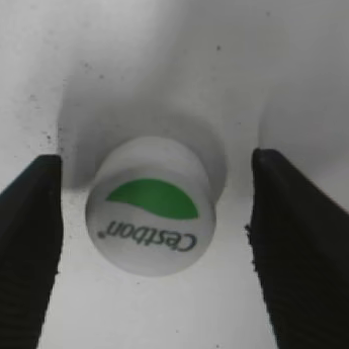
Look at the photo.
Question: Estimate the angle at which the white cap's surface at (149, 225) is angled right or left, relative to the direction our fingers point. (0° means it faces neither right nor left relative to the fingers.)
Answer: Left by 7 degrees.

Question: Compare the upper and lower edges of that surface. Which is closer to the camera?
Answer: Upper.

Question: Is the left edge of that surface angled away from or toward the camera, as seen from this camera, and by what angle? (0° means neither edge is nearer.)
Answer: Away by 8 degrees.

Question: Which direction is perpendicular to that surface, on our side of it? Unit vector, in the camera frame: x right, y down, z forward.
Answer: x=-0.06, y=0.48, z=-0.87

